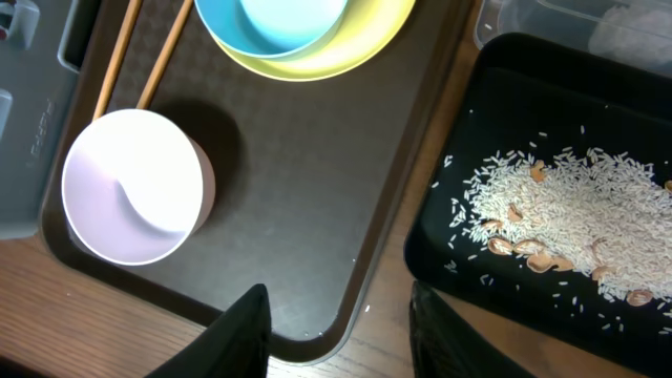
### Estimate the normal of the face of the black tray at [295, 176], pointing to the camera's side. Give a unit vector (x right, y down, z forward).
(-0.12, 0.01, -0.99)

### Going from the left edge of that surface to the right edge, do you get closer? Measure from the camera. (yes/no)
yes

